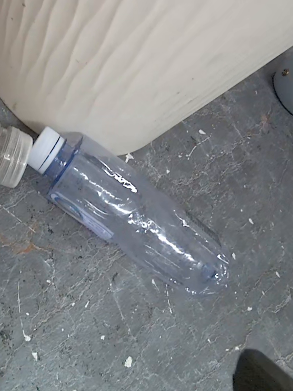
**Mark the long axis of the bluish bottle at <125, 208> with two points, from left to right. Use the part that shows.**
<37, 138> and <224, 287>

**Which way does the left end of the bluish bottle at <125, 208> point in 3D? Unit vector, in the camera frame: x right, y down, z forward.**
(-0.77, -0.59, -0.27)

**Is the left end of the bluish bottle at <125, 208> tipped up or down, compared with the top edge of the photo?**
up

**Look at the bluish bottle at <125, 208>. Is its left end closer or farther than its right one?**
closer

